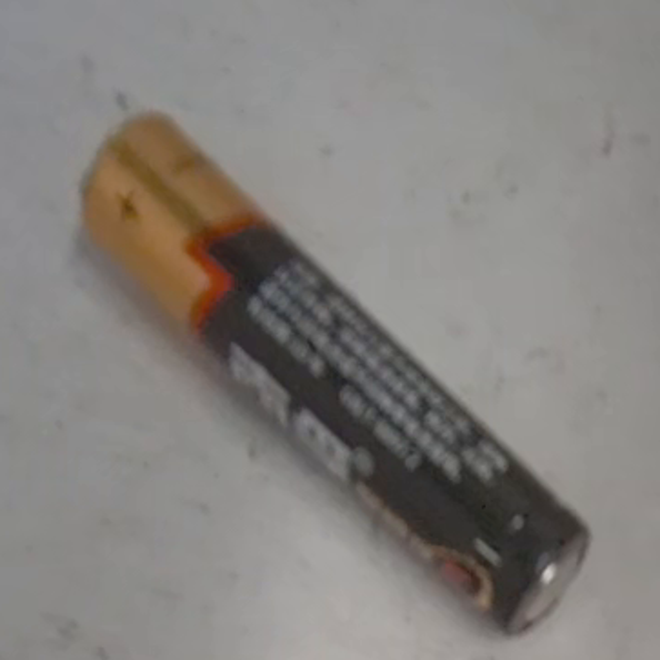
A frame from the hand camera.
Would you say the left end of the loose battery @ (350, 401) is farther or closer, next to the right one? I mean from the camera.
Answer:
Farther.
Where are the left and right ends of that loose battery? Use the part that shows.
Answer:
(97, 148) and (557, 607)
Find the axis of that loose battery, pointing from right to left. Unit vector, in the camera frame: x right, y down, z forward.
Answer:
[-0.68, -0.57, 0.46]
